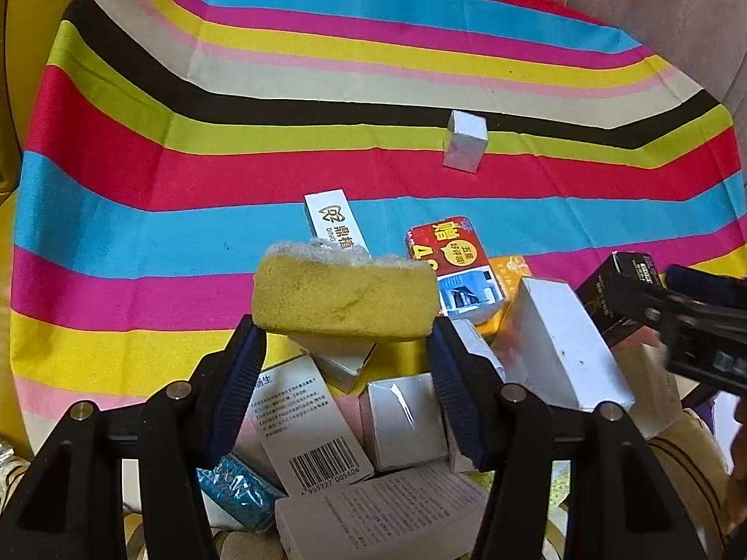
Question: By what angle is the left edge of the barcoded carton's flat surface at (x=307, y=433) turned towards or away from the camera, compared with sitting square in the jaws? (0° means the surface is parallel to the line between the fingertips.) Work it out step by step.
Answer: Normal (right, down, forward): x=0.13, y=-0.50, z=-0.85
Line between the fingertips: x=0.99, y=0.00, z=0.10
Result: Towards the camera by 2°

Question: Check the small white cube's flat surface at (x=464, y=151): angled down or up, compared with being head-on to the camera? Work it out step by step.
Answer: Normal (right, down, forward): x=-0.18, y=0.76, z=-0.62
Result: Down

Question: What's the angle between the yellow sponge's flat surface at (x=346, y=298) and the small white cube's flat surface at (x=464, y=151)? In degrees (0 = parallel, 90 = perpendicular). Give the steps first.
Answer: Normal (right, down, forward): x=0.20, y=-0.24, z=-0.95
Other normal: x=-0.18, y=0.76, z=-0.62
Result: 68°

